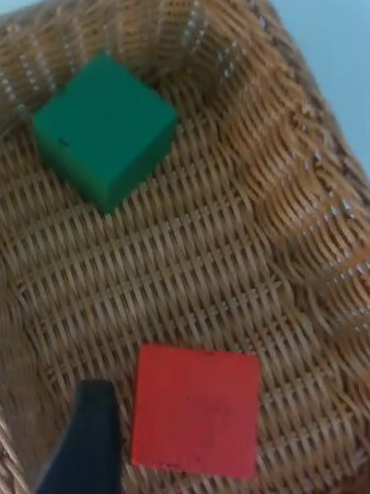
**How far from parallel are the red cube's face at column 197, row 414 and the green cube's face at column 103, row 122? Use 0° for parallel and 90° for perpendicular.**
1°.

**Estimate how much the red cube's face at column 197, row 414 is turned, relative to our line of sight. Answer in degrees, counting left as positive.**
-7

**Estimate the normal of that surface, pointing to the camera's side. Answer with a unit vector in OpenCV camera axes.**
x=0.10, y=-0.26, z=-0.96

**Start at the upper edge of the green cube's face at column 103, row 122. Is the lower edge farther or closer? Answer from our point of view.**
Closer.

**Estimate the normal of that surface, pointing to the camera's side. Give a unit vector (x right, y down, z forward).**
x=0.10, y=-0.23, z=-0.97

